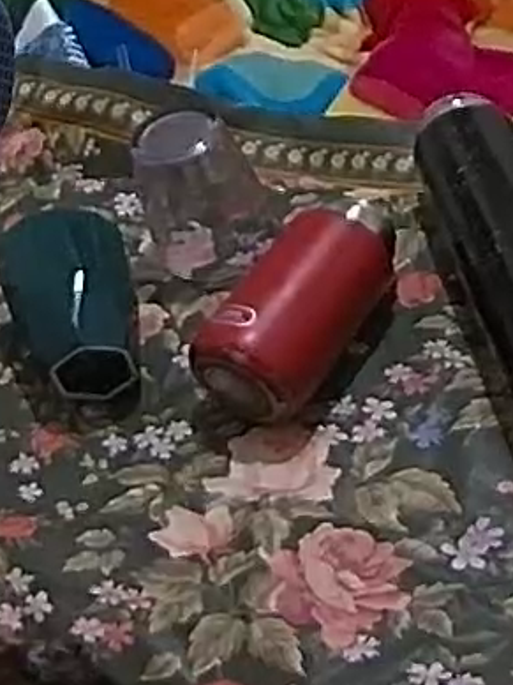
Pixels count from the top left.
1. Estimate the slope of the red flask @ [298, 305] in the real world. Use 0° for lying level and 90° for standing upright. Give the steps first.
Ends: upper [372, 202]; lower [223, 405]
Axis, lower to upper (right, down, forward): [0.51, -0.71, 0.48]
Up: [-0.19, -0.69, -0.70]
Result: 3 degrees.
